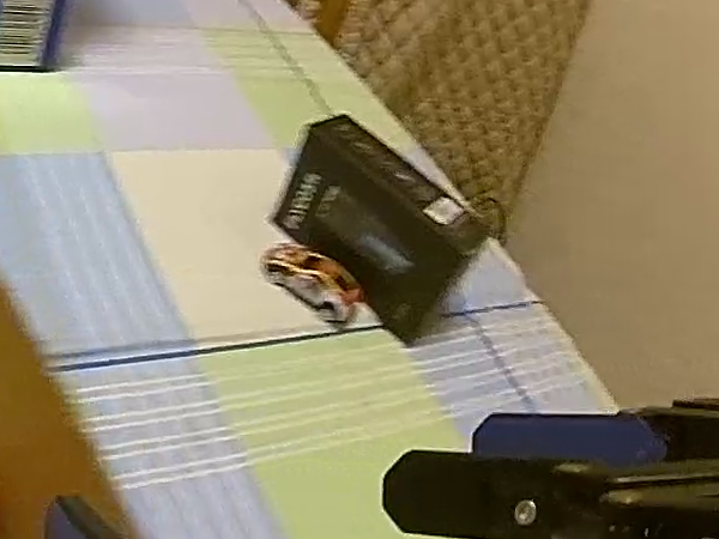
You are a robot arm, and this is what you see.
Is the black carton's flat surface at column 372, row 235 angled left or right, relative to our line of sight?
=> Left.
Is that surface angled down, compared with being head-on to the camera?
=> Yes.
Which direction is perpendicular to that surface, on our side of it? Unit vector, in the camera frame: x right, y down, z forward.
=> (-0.51, 0.30, -0.81)
